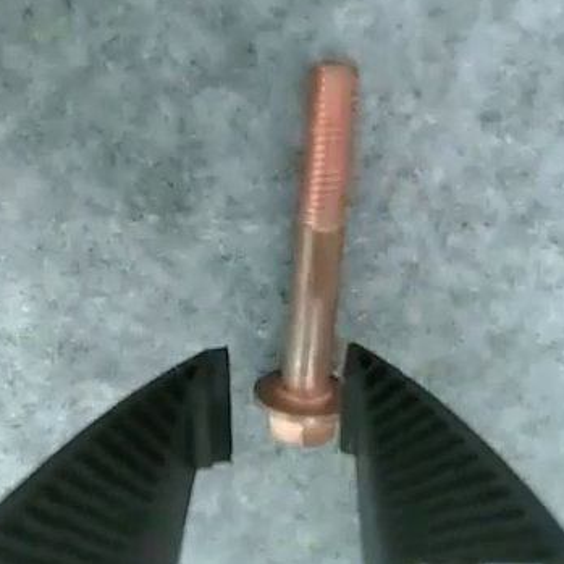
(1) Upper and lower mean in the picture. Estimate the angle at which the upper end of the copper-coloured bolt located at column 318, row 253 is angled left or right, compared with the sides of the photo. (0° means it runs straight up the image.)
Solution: 6 degrees right
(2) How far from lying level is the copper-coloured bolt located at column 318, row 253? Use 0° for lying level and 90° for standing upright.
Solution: 3 degrees
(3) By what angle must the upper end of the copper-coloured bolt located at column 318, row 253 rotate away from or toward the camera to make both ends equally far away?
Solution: turn it 20 degrees away from the camera
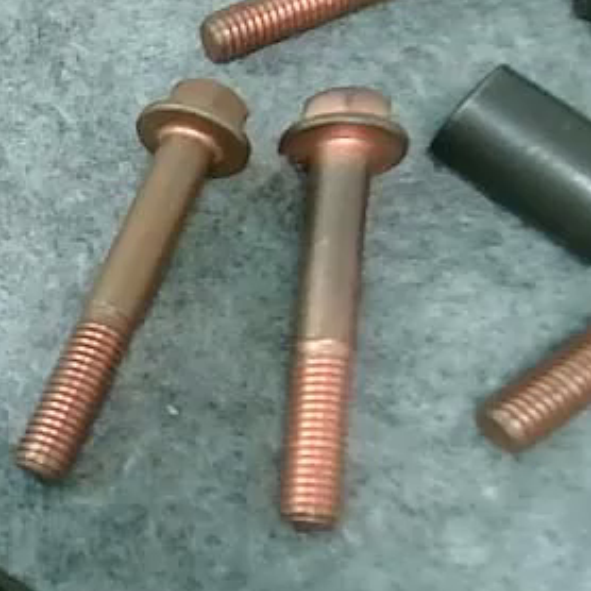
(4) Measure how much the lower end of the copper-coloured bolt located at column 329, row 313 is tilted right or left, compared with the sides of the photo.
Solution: 5 degrees left
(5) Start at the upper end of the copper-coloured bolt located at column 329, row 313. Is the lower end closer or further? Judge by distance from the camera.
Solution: closer
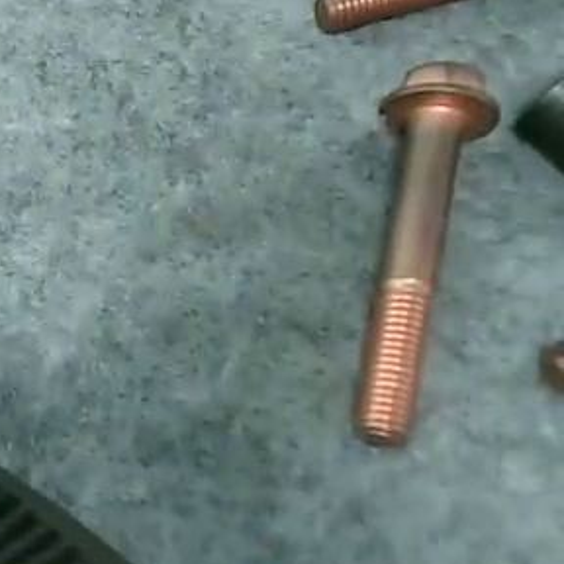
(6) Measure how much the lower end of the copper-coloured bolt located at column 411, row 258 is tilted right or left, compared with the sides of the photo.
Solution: 11 degrees left
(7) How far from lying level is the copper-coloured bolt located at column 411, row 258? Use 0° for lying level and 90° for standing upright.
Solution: 5 degrees
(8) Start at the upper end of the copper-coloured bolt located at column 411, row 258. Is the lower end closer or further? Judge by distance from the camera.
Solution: closer
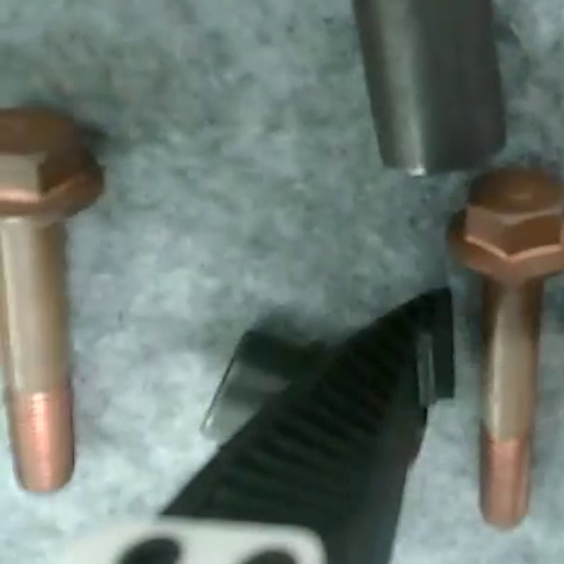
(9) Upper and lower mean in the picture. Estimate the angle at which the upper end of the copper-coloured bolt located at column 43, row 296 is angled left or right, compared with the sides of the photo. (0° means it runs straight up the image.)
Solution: 2 degrees right
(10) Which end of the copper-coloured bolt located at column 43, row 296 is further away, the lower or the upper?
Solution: lower
